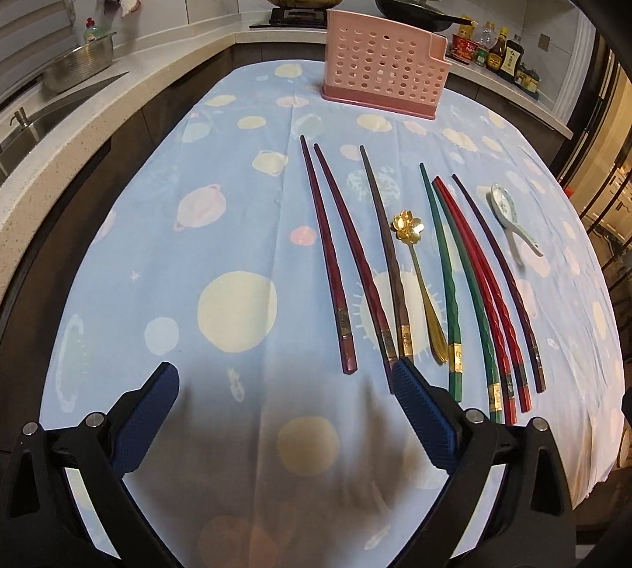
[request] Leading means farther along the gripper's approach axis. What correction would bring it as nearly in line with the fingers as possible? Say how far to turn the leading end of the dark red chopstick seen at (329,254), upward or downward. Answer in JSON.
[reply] {"turn": "down", "degrees": 46}
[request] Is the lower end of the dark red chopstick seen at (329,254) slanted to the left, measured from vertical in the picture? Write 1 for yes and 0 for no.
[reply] 0
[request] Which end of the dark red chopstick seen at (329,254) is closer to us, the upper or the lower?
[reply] lower
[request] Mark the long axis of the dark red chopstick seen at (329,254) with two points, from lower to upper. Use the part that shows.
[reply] (351,374) and (301,136)
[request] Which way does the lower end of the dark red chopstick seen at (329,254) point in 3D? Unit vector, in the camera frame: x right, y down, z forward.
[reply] (0.14, 0.88, -0.46)
